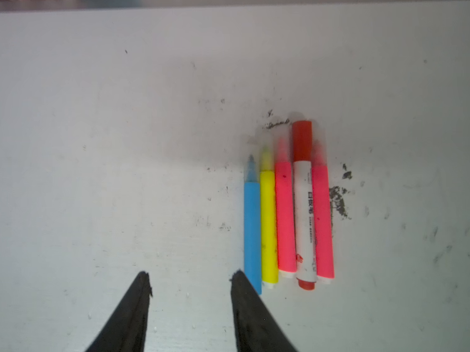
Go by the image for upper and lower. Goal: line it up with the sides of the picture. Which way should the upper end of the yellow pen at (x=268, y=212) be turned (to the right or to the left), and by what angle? Turn it to the right by 1 degree
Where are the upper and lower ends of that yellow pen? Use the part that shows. (x=266, y=145) and (x=269, y=288)
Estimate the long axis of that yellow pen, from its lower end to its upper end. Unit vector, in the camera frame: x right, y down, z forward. (0.02, -0.99, 0.16)
